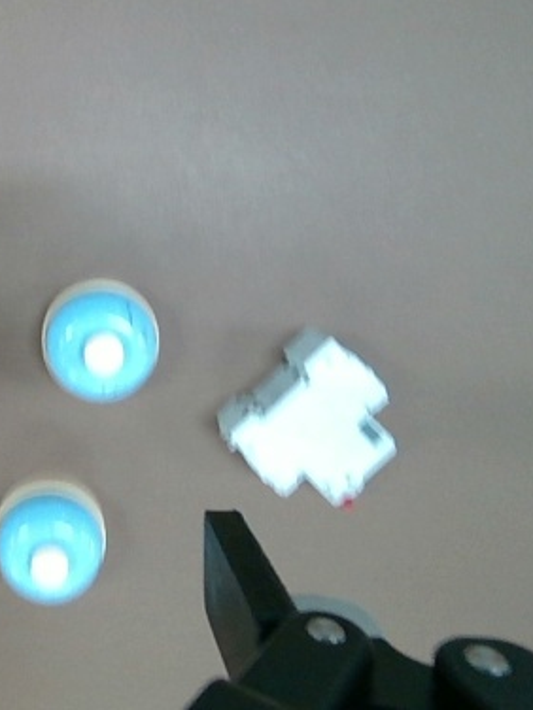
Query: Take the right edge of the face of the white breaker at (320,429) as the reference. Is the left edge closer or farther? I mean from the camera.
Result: Closer
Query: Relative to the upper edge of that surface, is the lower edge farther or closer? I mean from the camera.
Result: Farther
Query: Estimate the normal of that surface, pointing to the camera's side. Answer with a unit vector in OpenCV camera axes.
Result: x=0.24, y=0.22, z=-0.94
